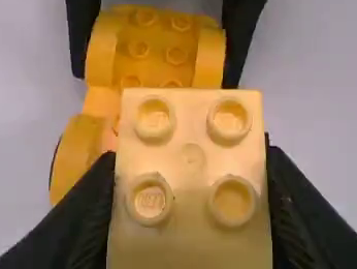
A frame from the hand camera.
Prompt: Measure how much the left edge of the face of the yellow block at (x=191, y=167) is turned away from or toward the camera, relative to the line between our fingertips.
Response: 0 degrees

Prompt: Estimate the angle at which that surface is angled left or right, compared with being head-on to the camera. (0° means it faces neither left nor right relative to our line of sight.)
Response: 0 degrees

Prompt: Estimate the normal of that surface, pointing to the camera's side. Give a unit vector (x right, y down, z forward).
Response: (-0.03, -0.18, -0.98)

